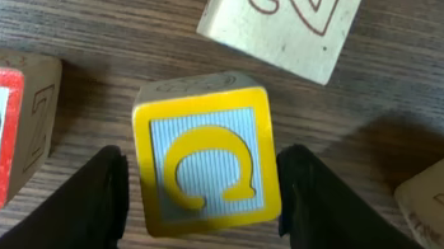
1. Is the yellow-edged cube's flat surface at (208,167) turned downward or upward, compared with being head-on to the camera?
Down.
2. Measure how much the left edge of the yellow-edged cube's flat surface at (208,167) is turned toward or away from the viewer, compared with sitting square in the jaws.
Toward by 2°.
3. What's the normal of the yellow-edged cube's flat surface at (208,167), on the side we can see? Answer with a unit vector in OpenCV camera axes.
x=0.08, y=0.22, z=-0.97
